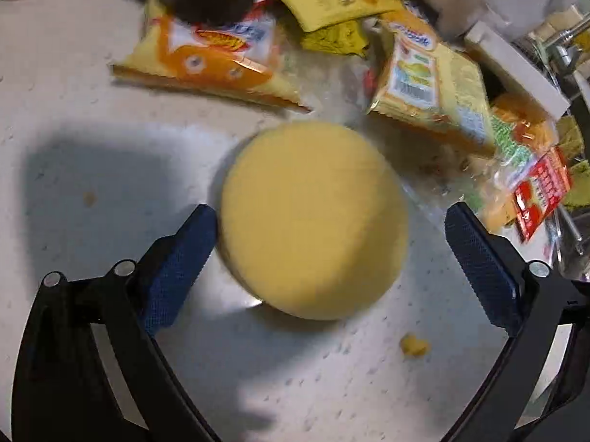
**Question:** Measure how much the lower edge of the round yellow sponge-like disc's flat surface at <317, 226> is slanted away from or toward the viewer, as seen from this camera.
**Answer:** toward the viewer by 6 degrees

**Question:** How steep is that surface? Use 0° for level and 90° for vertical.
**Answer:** 5 degrees

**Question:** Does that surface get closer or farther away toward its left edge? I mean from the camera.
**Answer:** closer

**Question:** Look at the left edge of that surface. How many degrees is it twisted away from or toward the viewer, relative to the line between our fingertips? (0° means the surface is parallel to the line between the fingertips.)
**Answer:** toward the viewer by 21 degrees

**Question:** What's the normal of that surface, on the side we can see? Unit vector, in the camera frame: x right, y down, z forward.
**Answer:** [0.26, -0.12, -0.96]

